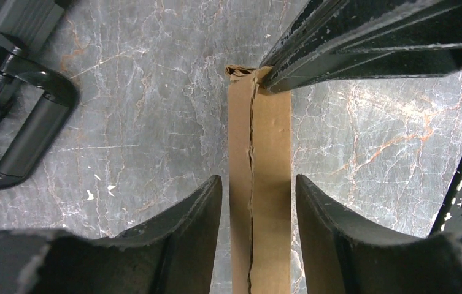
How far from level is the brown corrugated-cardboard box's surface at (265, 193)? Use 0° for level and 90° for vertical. 27 deg
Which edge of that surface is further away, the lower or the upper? The lower edge
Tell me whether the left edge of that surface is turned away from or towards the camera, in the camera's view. Towards the camera
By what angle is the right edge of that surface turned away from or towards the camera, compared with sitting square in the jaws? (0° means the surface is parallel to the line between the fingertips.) Away from the camera by 25 deg
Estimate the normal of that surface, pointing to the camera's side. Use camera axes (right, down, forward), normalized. x=0.32, y=0.08, z=-0.95
